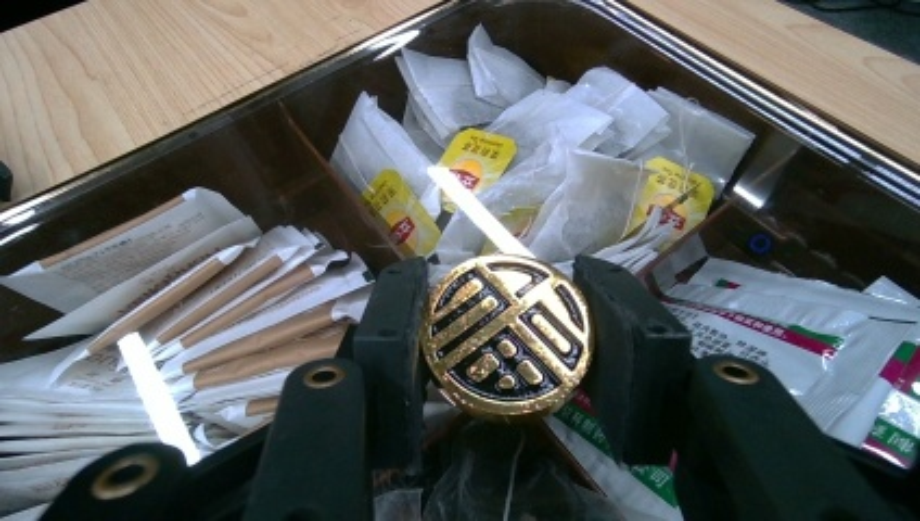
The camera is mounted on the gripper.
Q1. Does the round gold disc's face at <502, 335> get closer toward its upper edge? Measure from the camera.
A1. no

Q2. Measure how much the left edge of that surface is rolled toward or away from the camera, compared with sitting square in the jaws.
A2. away from the camera by 5°

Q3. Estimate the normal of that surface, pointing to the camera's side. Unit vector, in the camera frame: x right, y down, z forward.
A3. (-0.08, -0.54, -0.84)

